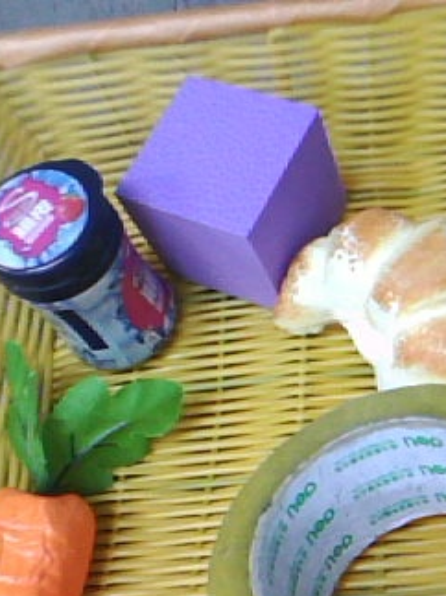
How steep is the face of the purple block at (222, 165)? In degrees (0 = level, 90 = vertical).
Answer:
6 degrees.
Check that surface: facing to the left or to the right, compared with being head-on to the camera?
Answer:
Left.
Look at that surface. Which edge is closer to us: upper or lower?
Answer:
Lower.
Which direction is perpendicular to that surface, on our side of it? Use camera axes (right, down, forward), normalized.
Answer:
[-0.27, -0.52, -0.81]
